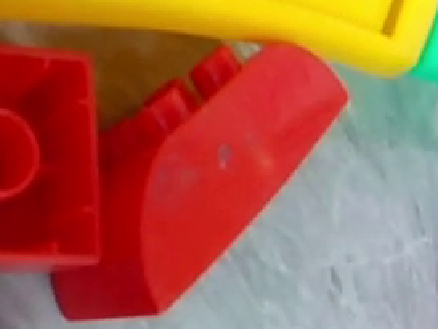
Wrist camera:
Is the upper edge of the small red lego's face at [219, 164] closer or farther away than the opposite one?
Farther away
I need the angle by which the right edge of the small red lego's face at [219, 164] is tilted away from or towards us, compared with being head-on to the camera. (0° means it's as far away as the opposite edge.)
Away from us by 40 degrees
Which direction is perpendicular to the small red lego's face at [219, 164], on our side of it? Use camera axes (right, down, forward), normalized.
[0.63, -0.21, -0.75]
